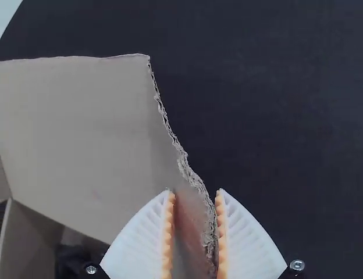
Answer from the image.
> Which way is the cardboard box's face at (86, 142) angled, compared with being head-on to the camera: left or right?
Left.
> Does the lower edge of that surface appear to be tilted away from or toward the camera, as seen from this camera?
Away.
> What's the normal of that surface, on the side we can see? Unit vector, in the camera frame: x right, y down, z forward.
(-0.42, 0.37, -0.83)
